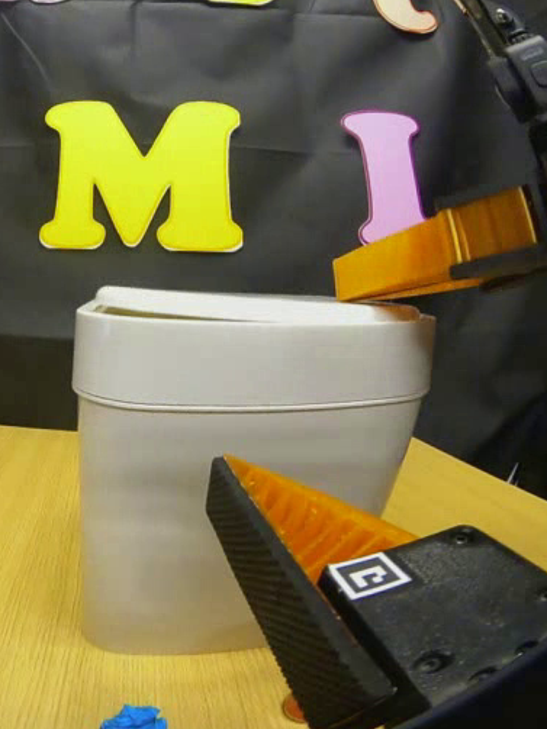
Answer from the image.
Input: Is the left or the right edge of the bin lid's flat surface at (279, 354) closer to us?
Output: Left.
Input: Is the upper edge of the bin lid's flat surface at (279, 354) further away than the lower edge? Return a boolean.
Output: False
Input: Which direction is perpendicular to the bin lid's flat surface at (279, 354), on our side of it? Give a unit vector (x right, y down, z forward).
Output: (0.28, 0.21, -0.94)
